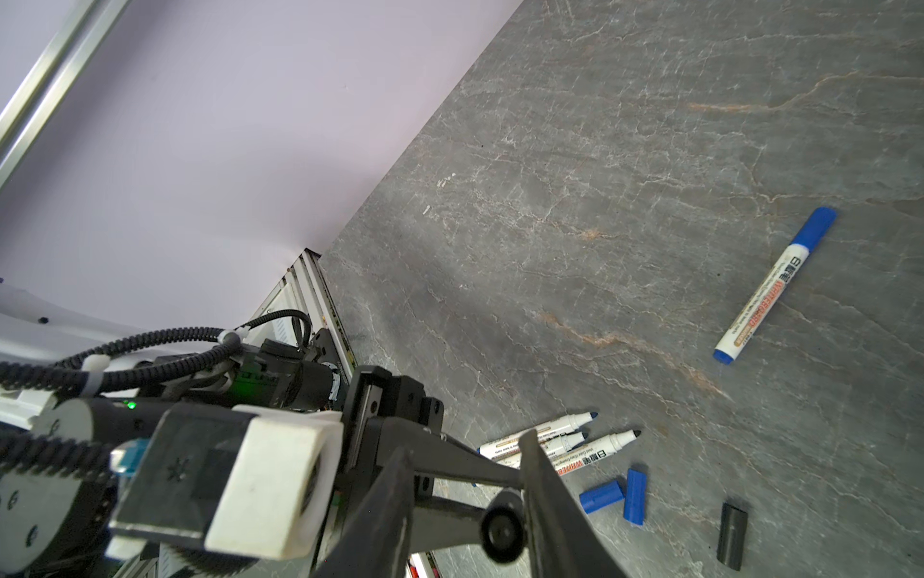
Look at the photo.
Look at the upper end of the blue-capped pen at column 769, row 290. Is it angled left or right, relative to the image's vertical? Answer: right
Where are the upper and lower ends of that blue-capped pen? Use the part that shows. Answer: column 829, row 208 and column 718, row 361
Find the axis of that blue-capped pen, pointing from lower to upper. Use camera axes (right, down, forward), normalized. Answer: [0.61, -0.79, -0.04]
